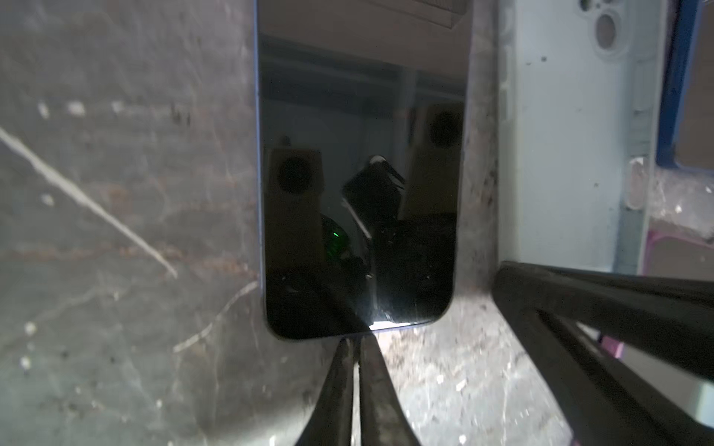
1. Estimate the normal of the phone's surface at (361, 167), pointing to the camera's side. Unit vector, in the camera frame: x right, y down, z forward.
x=0.24, y=0.13, z=-0.96
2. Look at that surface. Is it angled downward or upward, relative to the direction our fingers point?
Upward
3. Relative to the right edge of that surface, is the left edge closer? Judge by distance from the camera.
Yes
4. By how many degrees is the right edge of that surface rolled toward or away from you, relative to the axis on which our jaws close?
Away from me by 13 degrees
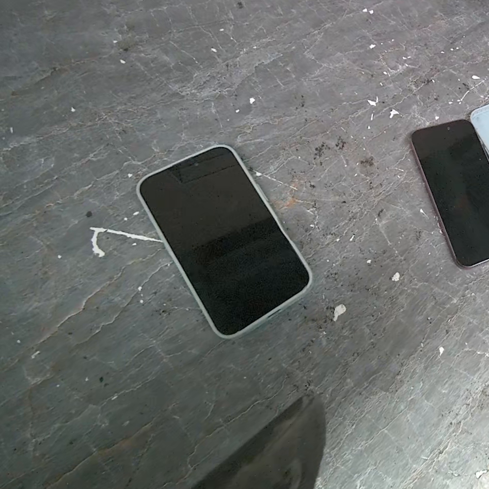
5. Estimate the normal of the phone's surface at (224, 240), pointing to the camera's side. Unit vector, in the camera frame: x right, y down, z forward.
x=-0.34, y=-0.32, z=-0.88
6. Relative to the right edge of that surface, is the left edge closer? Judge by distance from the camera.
No
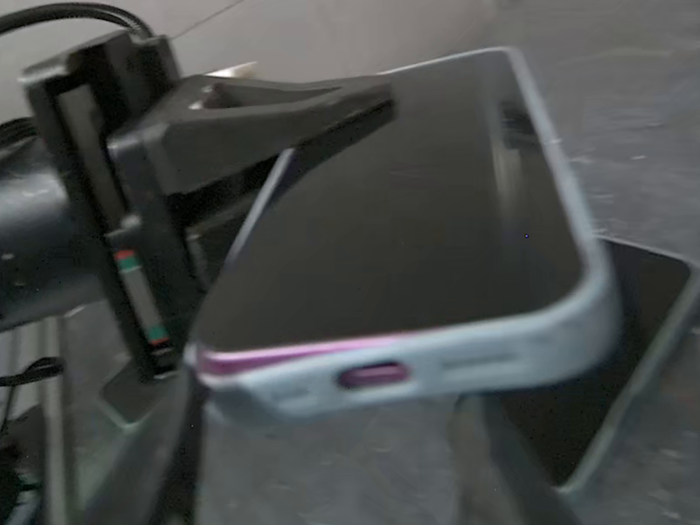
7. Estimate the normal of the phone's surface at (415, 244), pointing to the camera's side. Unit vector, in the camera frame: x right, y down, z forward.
x=-0.27, y=-0.83, z=-0.49
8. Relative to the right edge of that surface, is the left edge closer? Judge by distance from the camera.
No
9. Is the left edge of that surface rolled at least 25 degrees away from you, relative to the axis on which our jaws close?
No
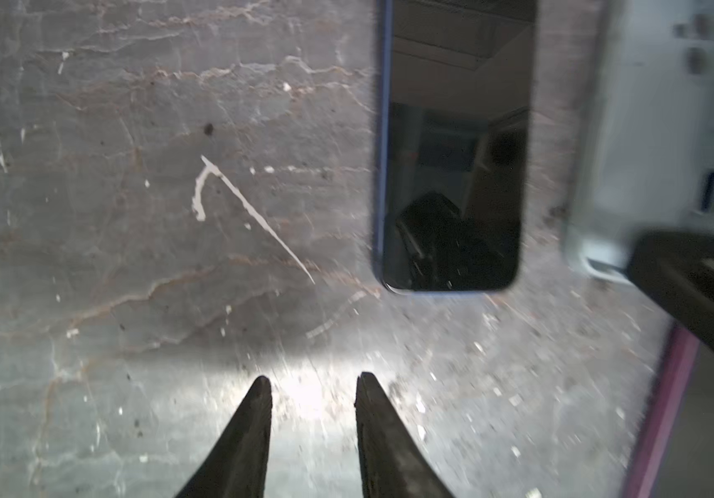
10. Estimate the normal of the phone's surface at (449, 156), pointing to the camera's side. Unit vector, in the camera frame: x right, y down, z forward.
x=0.28, y=0.06, z=-0.96
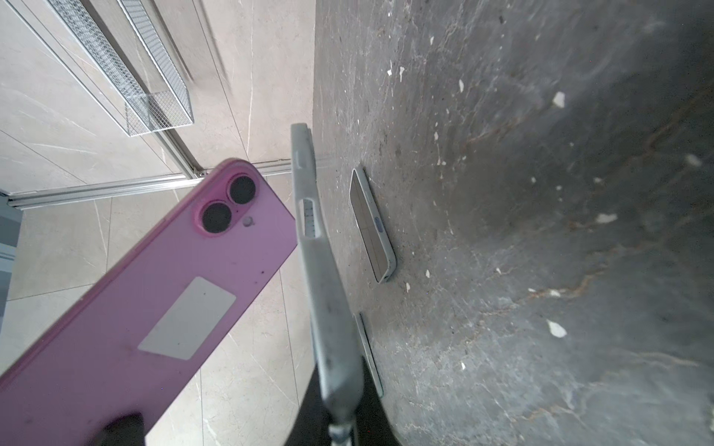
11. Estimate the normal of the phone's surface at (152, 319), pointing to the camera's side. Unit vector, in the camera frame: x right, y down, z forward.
x=0.73, y=0.25, z=-0.64
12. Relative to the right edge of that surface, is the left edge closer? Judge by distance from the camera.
Yes
